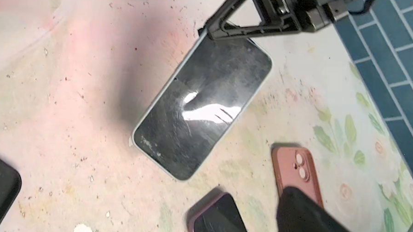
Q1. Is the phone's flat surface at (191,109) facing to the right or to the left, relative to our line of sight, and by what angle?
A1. 11° right

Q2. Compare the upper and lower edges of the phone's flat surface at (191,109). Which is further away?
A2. lower

